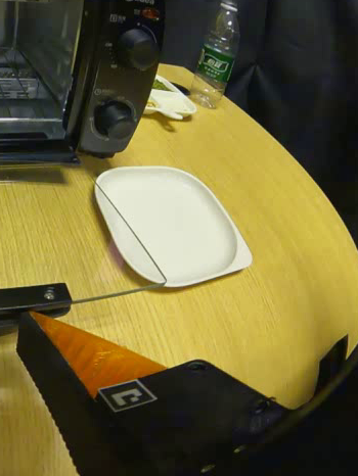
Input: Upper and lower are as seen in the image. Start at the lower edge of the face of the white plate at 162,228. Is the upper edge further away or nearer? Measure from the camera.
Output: Further away
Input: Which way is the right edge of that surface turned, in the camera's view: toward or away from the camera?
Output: Away
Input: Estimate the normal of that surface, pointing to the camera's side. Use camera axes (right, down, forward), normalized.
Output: [0.49, -0.53, -0.69]
